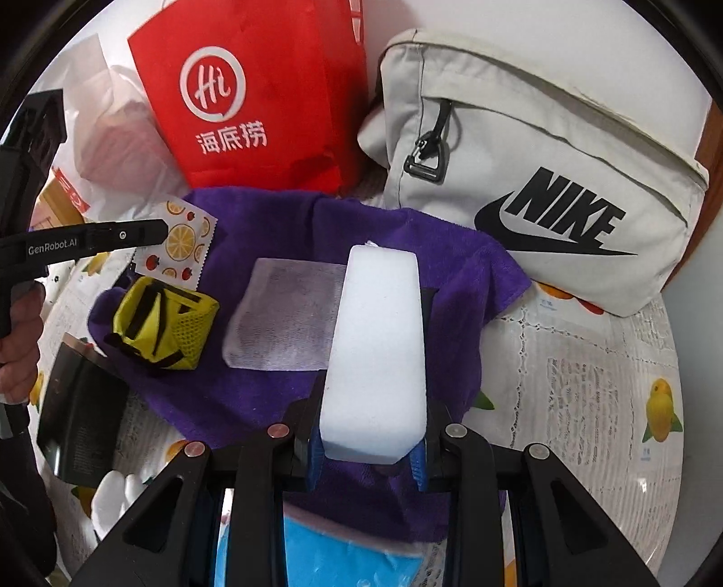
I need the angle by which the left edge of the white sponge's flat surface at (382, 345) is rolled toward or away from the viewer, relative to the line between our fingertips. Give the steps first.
Normal (right, down, forward): [-0.06, -0.66, -0.75]
Line between the fingertips: [1.00, 0.00, -0.02]
Result: 2° away from the viewer.
